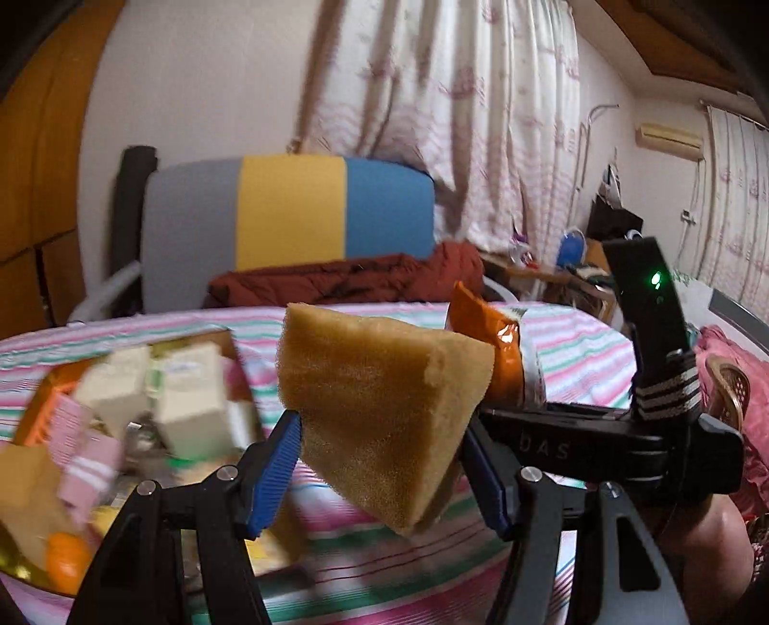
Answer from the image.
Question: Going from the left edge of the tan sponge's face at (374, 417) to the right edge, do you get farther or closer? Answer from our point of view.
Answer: closer

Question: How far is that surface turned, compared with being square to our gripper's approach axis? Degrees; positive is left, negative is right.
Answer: 32

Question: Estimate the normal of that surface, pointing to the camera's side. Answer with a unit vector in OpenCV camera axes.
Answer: x=-0.50, y=0.05, z=-0.87

